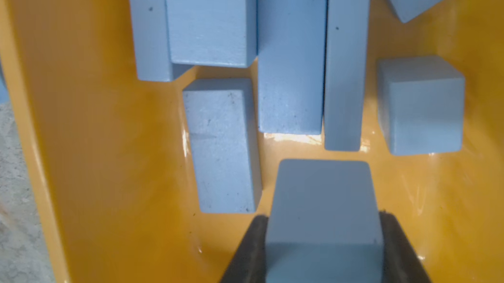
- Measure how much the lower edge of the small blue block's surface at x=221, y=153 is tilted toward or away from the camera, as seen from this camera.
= 32° away from the camera
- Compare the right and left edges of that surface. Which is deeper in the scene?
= the left edge
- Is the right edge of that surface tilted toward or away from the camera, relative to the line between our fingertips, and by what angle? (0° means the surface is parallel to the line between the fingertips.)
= 2° toward the camera
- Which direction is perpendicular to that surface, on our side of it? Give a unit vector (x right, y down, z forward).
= x=-0.24, y=0.48, z=-0.85
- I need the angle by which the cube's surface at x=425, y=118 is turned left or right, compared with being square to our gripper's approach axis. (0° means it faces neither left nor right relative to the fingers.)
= 0°
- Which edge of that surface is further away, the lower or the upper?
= the lower edge
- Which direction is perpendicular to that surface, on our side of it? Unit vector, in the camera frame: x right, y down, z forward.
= x=-0.20, y=0.48, z=-0.85
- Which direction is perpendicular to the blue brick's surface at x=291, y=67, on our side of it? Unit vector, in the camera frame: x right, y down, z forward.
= x=-0.22, y=0.44, z=-0.87
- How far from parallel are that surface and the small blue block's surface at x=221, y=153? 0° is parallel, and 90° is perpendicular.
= 3°
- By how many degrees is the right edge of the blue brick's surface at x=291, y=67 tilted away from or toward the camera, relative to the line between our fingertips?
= 1° toward the camera
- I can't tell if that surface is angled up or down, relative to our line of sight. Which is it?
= down
